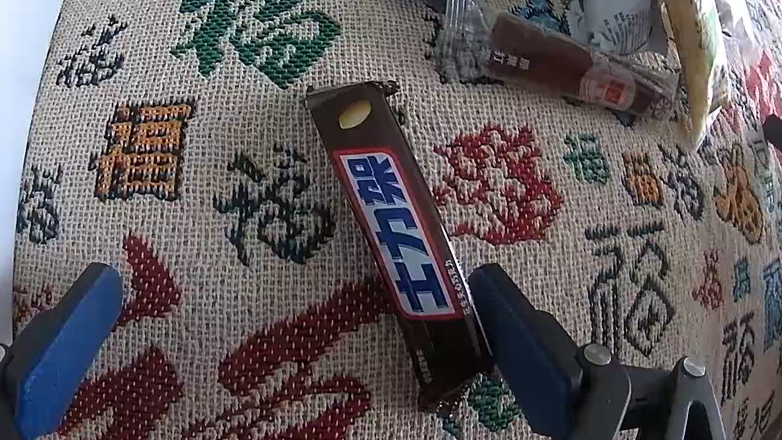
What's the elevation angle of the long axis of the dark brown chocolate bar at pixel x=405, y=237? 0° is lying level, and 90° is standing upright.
6 degrees

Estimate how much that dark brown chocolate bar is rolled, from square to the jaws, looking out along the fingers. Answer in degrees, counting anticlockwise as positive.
24

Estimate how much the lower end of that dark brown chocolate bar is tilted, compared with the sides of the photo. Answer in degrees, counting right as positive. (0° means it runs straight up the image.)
22

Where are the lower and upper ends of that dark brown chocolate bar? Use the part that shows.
x=464, y=396 and x=337, y=79

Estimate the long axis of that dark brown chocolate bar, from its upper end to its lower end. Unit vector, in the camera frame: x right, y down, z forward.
x=0.38, y=0.92, z=-0.03

